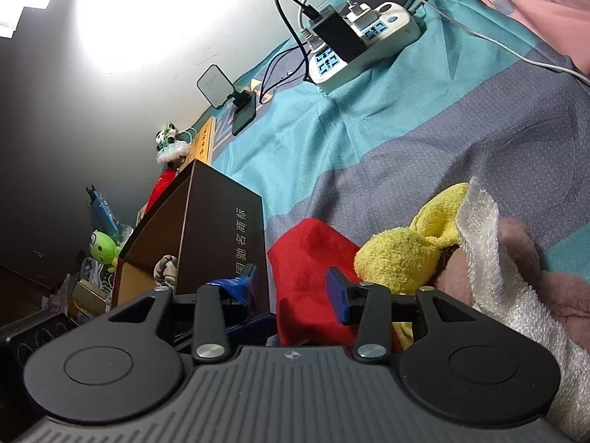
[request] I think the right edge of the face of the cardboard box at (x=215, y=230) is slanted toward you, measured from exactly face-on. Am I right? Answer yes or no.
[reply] No.
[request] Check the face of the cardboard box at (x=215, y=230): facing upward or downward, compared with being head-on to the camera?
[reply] Upward.
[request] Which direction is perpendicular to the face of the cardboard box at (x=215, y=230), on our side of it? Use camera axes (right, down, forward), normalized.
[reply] [0.72, -0.48, -0.50]
